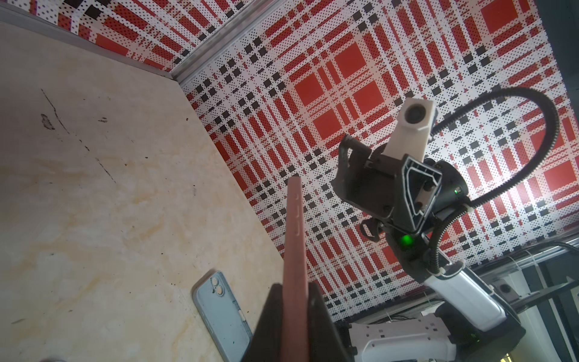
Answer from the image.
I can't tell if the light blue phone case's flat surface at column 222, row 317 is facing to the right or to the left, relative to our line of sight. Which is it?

Right.

